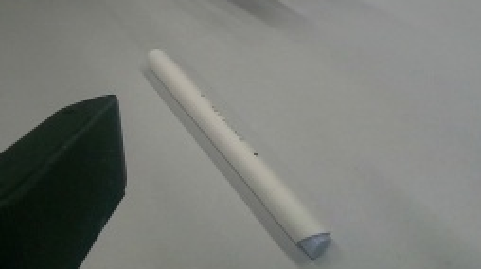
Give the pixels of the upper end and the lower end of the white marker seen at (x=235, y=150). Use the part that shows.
(x=151, y=51) and (x=322, y=253)
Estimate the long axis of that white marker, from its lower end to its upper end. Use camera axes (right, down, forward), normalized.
x=-0.55, y=-0.62, z=0.56
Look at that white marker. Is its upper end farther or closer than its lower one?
Farther.
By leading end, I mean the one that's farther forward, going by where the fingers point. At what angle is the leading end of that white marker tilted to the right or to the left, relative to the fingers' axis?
To the left by 39 degrees.
